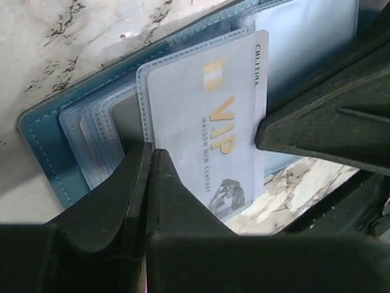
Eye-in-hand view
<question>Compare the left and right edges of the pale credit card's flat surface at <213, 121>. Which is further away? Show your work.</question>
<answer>Normal (right, down, forward): [0.59, 0.48, -0.65]
Result: right</answer>
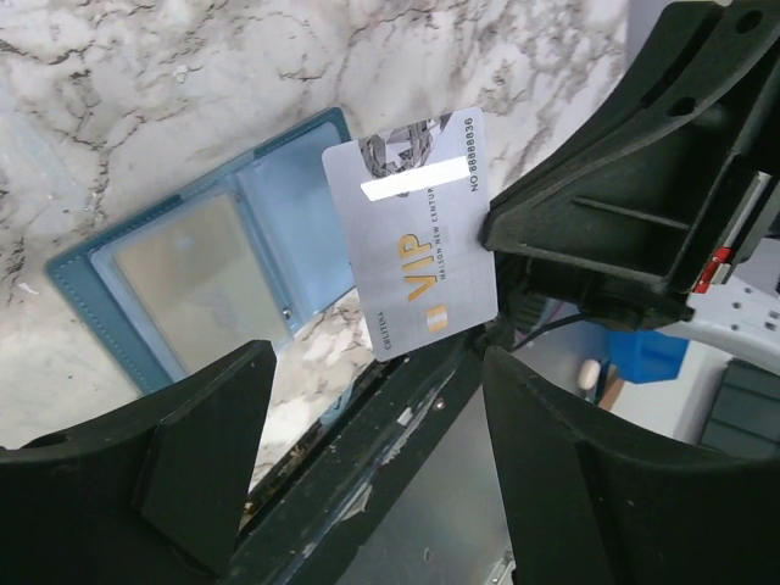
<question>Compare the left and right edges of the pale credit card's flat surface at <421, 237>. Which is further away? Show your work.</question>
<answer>Normal (right, down, forward): [0.28, 0.48, -0.83]
Result: right</answer>
